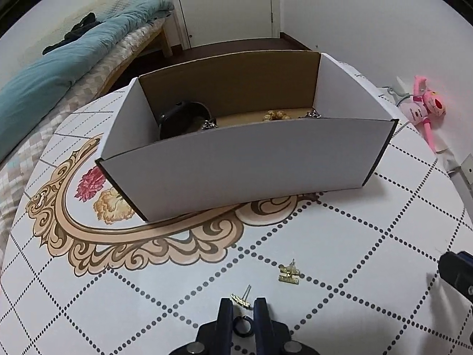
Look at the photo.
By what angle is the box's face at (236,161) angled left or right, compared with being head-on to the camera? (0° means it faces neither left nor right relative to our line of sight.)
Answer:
11° right
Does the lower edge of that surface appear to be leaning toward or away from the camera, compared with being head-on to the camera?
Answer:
away
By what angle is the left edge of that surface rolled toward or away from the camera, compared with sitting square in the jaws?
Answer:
9° toward
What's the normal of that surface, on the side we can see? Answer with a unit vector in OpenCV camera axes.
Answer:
(0.14, 0.75, -0.65)
